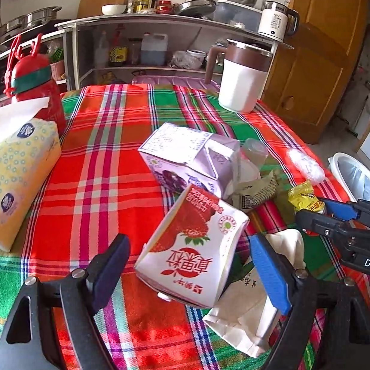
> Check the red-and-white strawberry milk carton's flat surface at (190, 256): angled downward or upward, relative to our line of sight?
Up.
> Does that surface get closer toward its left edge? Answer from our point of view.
Yep.
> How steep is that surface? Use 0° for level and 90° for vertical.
6°.
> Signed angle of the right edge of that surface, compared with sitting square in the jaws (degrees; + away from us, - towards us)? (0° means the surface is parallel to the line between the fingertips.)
14
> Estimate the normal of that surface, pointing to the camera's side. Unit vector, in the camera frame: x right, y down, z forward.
[0.23, -0.60, -0.77]
